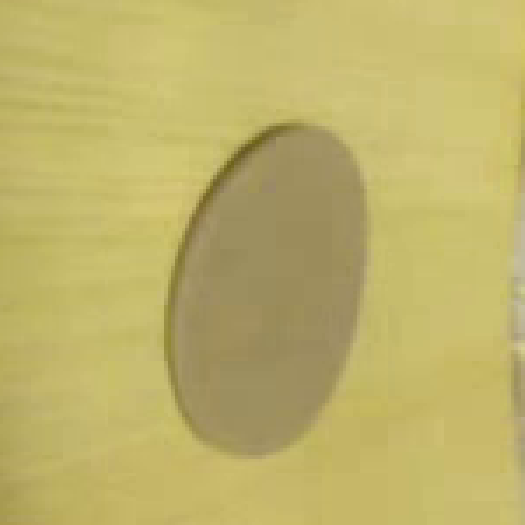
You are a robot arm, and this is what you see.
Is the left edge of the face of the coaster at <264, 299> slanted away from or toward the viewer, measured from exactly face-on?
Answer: Toward
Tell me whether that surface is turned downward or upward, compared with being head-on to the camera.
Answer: Down
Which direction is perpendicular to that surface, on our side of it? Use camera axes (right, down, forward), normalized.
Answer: [0.82, 0.21, -0.54]
